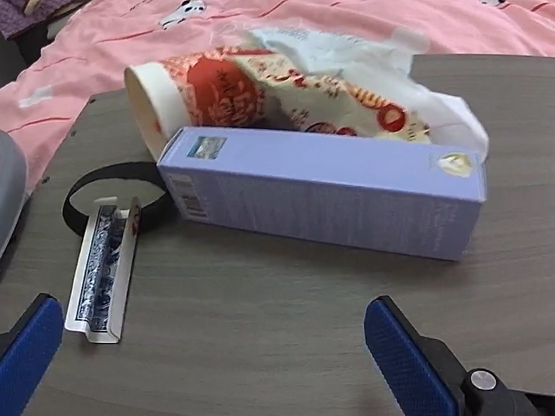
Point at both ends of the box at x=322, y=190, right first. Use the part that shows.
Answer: x=484, y=207 and x=157, y=174
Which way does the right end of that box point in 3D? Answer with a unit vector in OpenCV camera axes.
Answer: [0.95, 0.12, -0.28]
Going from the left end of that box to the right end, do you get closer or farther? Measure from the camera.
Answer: Closer
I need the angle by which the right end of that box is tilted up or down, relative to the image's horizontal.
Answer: 6° down
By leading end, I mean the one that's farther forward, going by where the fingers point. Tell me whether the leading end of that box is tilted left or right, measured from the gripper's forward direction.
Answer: Left
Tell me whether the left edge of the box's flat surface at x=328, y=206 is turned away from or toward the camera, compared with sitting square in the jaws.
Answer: Away from the camera
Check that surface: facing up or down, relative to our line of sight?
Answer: Down
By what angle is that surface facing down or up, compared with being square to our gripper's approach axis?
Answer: 36° down
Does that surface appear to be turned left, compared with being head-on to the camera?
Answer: Yes
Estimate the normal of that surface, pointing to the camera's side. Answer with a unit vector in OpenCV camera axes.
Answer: [-0.28, 0.74, -0.61]
